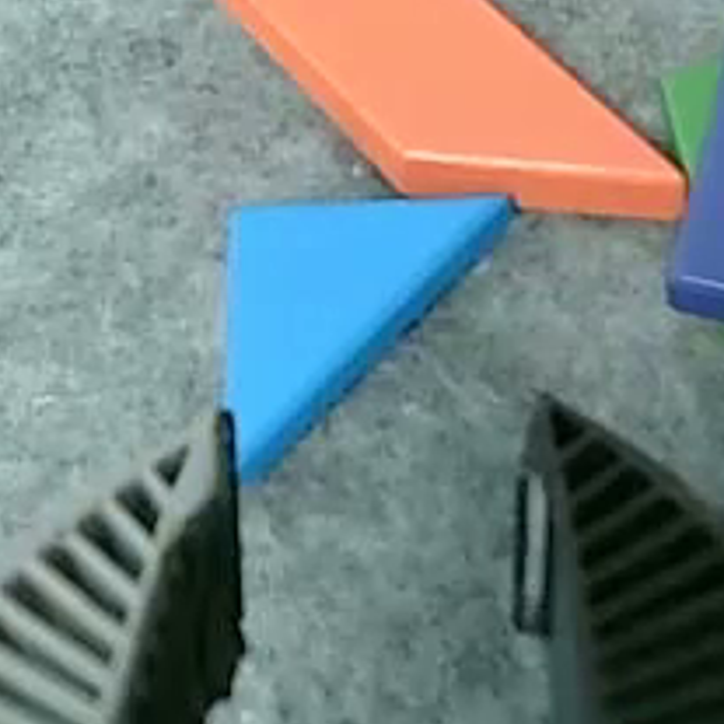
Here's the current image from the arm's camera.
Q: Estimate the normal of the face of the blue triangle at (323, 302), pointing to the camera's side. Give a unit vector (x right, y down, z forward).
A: (-0.17, -0.40, -0.90)
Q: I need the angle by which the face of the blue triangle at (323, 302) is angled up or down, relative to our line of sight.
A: Up by 26 degrees.
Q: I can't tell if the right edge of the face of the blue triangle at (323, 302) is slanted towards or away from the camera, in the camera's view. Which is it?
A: Towards.
